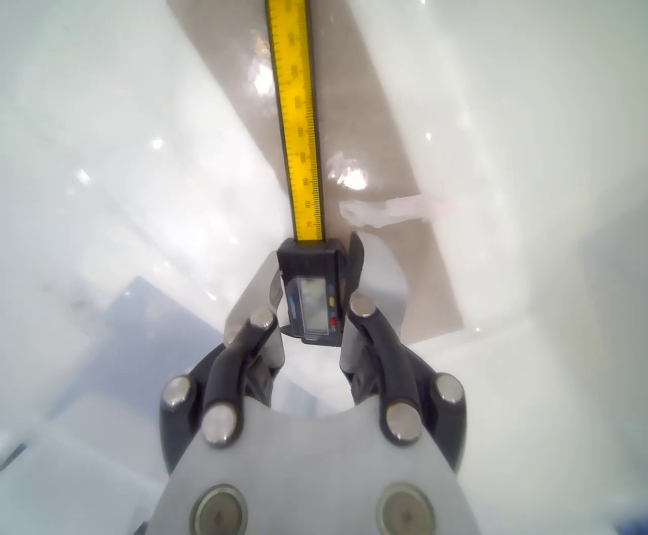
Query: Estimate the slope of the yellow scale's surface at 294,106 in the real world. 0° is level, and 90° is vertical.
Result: 2 degrees
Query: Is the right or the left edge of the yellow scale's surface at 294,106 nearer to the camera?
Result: the right edge
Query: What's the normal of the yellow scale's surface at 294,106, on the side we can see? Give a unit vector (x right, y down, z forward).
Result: (-0.08, 0.51, -0.86)
